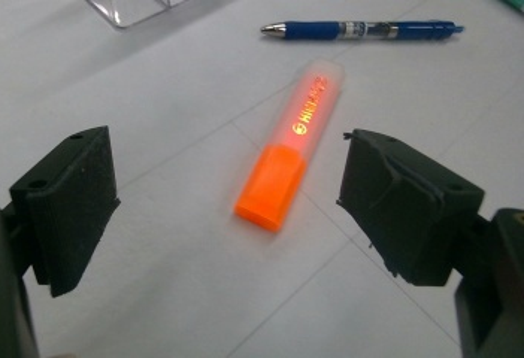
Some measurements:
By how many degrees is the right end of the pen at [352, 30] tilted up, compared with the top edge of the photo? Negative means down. 0
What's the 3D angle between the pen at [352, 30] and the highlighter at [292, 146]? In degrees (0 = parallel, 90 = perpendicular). 59 degrees
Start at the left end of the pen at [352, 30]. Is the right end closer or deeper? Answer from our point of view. deeper
